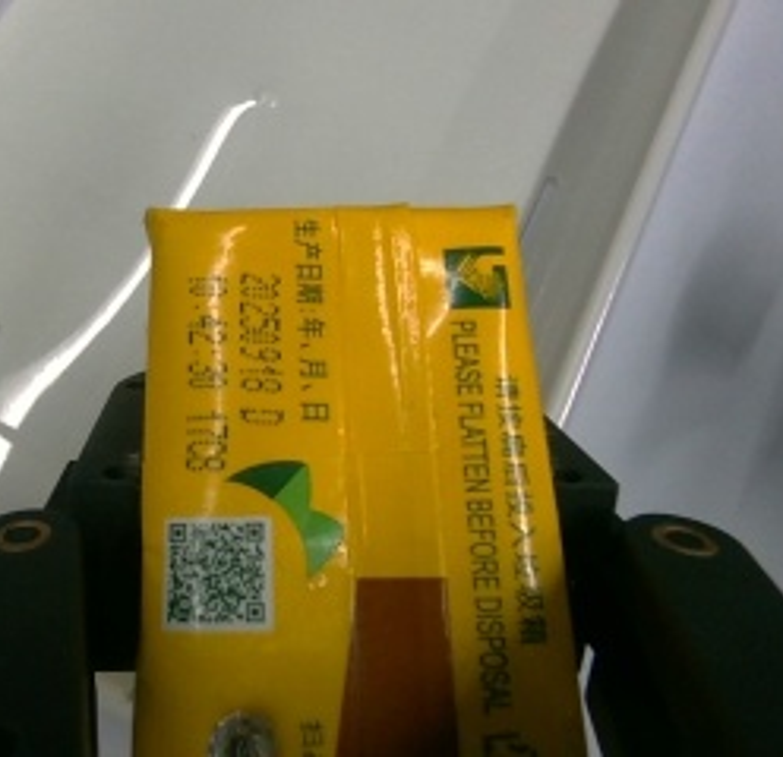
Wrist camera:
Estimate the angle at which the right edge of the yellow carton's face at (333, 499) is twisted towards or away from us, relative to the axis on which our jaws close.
away from us by 1 degree
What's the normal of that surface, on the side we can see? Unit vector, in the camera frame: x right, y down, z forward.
x=0.21, y=-0.21, z=-0.96
